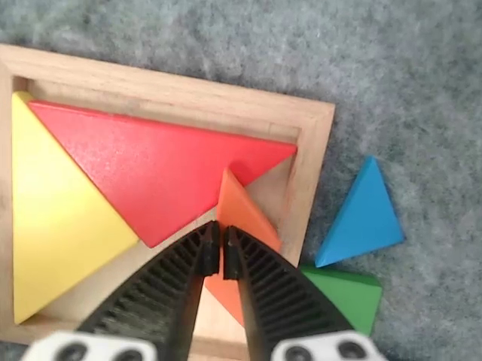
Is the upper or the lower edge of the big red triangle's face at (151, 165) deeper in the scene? the lower edge
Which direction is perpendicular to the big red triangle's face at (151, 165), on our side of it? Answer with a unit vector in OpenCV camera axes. [-0.03, 0.29, -0.96]
